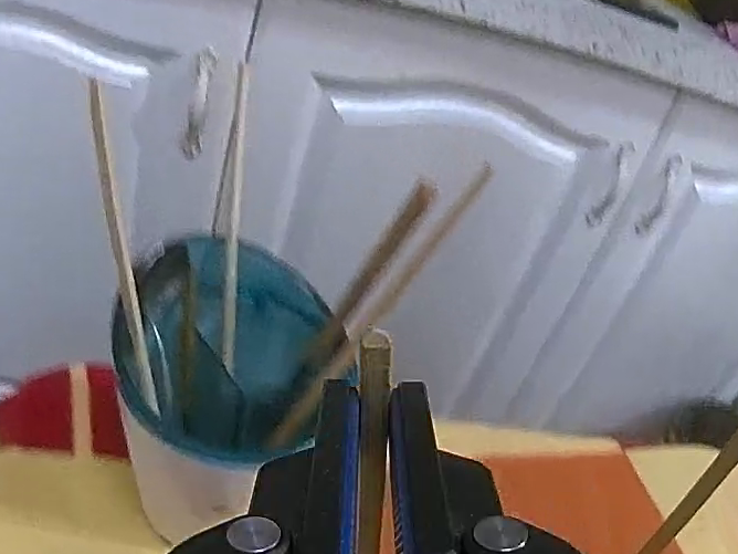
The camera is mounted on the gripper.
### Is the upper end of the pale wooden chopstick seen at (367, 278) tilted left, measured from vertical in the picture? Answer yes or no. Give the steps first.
Ends: upper (431, 182); lower (303, 373)
Result: No

